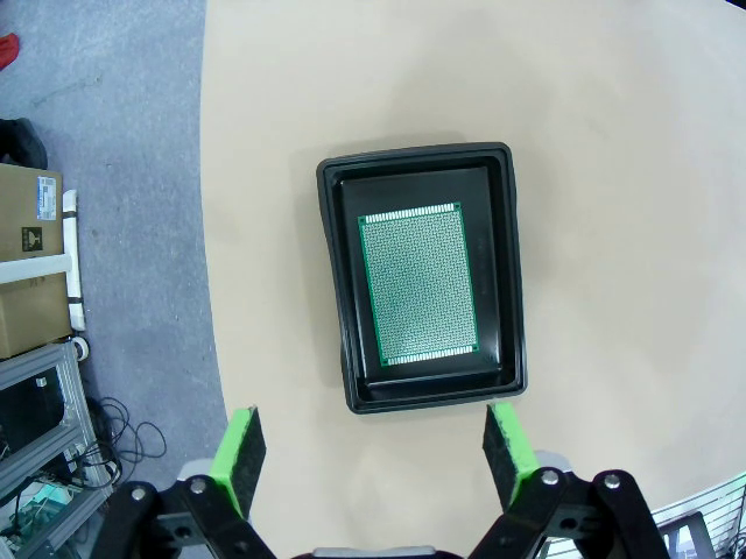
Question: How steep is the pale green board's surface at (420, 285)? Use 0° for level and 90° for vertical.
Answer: 2°.

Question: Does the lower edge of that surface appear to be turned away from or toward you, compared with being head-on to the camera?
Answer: Away.

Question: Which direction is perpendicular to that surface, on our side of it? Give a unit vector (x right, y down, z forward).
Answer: [-0.03, 0.13, -0.99]

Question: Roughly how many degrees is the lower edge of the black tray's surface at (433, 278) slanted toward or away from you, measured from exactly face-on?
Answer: Away by 8°.

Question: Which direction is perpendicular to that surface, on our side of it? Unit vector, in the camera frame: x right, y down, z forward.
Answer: [-0.03, 0.13, -0.99]

